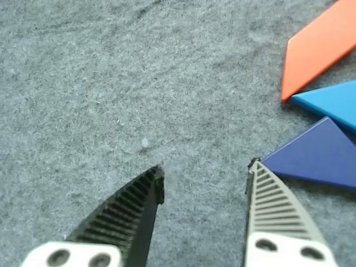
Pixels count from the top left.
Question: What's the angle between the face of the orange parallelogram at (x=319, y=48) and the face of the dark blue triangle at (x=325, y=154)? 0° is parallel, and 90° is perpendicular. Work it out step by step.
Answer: Normal (right, down, forward): x=-0.30, y=-0.16, z=-0.94
Other normal: x=-0.21, y=-0.16, z=-0.96
Result: 6 degrees.

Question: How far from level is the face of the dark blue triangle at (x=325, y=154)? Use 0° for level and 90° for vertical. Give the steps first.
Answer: Normal (right, down, forward): x=-0.21, y=-0.16, z=-0.96
Up: x=-0.25, y=-0.16, z=-0.96
Result: 2 degrees.

